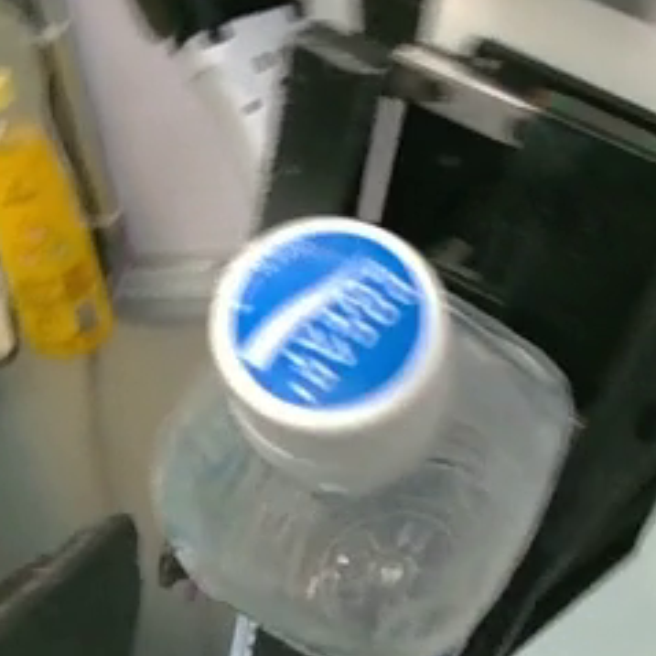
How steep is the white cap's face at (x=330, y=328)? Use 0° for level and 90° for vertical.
32°
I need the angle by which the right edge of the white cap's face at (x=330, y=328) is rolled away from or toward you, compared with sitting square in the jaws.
away by 4°
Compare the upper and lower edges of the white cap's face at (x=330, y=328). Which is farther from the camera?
upper
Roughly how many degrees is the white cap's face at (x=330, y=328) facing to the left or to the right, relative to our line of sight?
left by 1°
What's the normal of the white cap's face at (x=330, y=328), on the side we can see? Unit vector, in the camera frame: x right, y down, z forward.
x=-0.02, y=-0.34, z=-0.94
